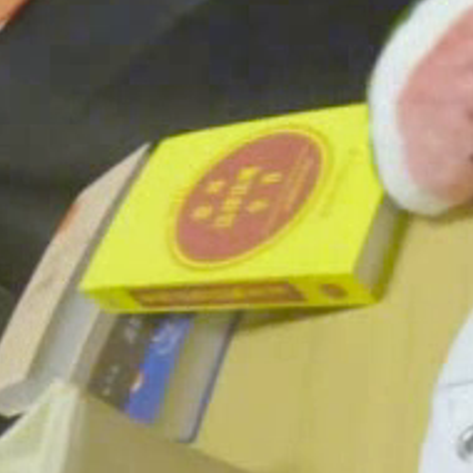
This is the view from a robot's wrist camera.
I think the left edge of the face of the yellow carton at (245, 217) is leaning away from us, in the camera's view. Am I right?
yes
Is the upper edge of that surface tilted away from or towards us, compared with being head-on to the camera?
away
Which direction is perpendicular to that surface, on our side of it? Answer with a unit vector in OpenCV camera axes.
x=-0.56, y=-0.56, z=-0.61
